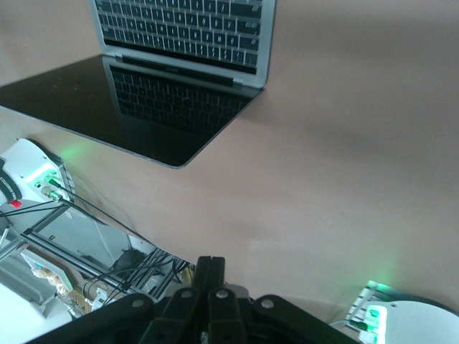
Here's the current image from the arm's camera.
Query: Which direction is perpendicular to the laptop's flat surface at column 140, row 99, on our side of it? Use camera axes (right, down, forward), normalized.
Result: [0.05, -0.78, -0.62]
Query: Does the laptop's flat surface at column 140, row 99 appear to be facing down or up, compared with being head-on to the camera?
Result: Up
